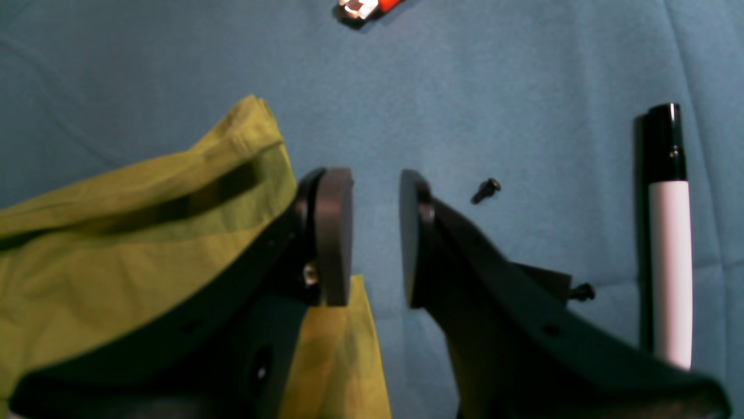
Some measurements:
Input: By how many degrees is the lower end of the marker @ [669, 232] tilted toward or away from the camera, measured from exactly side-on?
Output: 1 deg toward
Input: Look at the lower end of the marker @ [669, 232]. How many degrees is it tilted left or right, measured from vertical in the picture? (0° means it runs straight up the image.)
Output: 2 deg right
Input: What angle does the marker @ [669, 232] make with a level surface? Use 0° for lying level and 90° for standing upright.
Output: 1 deg
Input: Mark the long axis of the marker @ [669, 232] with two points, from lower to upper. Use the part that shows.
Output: [674, 366] and [663, 104]
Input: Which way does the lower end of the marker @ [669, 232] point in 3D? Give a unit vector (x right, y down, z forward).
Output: x=-0.02, y=1.00, z=-0.08
